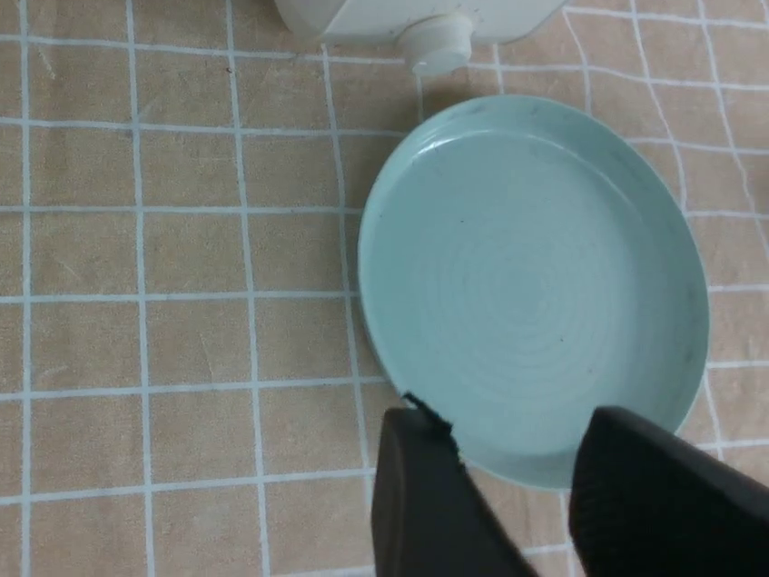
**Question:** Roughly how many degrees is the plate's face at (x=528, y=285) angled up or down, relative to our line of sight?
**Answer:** Up by 16°

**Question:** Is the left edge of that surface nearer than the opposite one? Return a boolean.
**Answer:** True

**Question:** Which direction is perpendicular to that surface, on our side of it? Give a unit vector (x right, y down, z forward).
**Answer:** [0.36, -0.23, -0.90]

